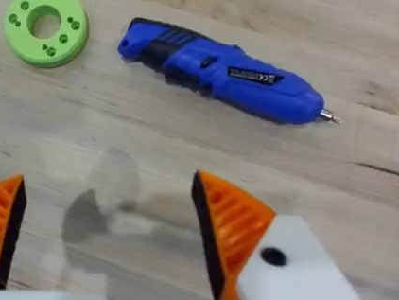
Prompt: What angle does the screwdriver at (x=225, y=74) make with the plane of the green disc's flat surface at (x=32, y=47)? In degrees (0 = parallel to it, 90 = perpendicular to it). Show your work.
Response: Ends: right (x=339, y=124); left (x=124, y=29)
Axis, left to right (right, down, forward): (0.89, 0.45, 0.07)
Other normal: (0.20, -0.12, -0.97)
Result: 3 degrees.

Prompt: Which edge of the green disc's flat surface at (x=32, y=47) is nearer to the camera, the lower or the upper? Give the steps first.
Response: Normal (right, down, forward): (0.20, -0.12, -0.97)
Result: Lower.

